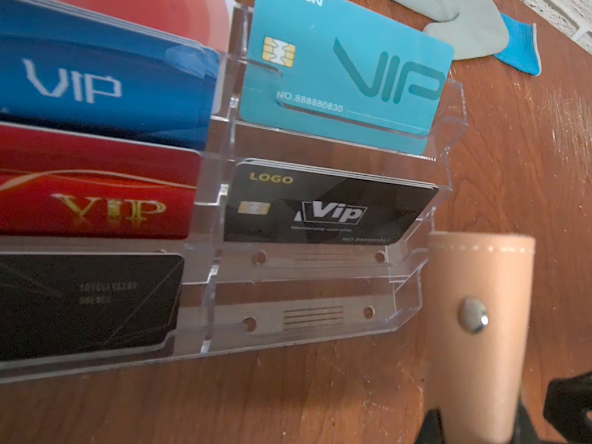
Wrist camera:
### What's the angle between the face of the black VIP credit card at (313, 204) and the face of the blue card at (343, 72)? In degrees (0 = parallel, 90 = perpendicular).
28 degrees

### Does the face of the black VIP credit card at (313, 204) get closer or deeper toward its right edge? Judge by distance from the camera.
deeper

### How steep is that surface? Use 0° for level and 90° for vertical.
79 degrees

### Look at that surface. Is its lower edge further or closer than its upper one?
further

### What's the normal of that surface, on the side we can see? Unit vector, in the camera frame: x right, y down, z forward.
x=0.09, y=0.84, z=-0.53

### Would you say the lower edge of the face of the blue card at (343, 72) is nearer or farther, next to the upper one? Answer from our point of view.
farther

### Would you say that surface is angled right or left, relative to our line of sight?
right

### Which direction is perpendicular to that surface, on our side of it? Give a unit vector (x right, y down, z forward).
x=0.18, y=0.50, z=-0.85

